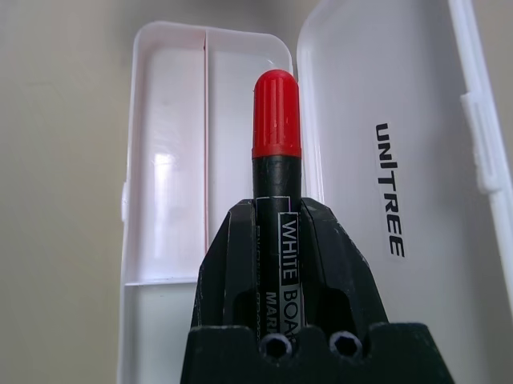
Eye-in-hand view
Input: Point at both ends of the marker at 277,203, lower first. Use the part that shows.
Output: 280,341 and 275,69
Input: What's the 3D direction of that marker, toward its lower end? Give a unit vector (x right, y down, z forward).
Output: (0.01, 0.98, -0.17)
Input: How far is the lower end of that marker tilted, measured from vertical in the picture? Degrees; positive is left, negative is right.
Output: -1
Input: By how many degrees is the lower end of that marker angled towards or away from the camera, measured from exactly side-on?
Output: 9° towards
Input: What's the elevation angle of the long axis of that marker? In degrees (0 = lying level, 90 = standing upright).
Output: 3°
